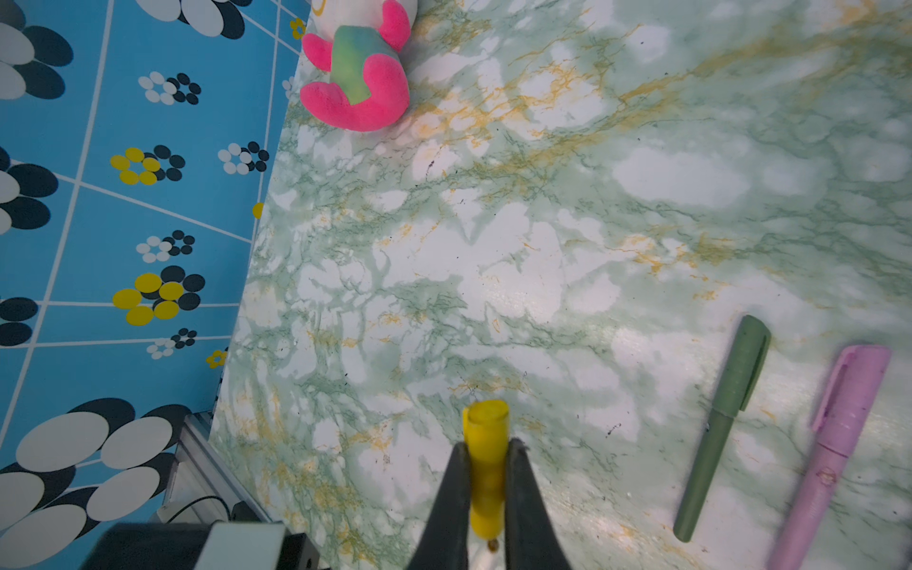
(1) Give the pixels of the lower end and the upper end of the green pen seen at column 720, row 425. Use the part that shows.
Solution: column 677, row 538 and column 760, row 318
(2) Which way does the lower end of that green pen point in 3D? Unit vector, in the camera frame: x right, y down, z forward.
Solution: [-0.31, 0.94, 0.12]
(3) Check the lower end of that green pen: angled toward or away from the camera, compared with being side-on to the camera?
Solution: Away.
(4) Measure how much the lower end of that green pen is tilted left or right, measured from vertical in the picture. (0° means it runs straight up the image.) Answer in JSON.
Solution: {"direction": "left", "degrees": 21}
